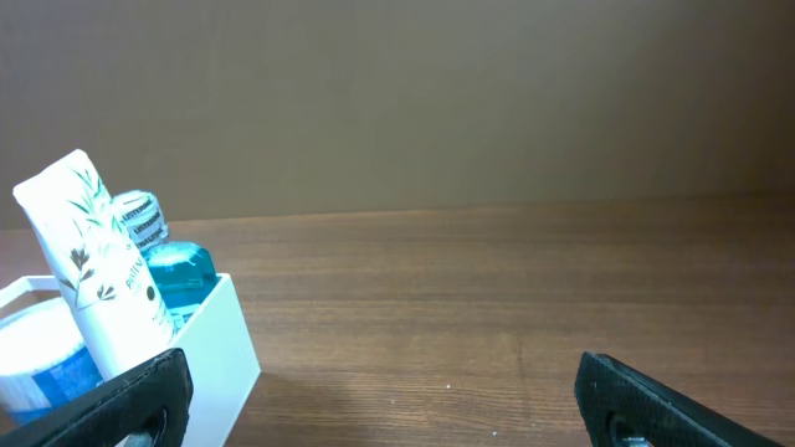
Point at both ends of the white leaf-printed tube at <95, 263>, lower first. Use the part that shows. <140, 364> and <47, 154>
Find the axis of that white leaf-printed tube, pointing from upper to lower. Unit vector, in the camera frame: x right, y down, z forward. (0.18, 0.94, 0.30)
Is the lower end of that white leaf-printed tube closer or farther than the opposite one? Farther
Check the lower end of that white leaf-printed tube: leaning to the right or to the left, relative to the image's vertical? Right
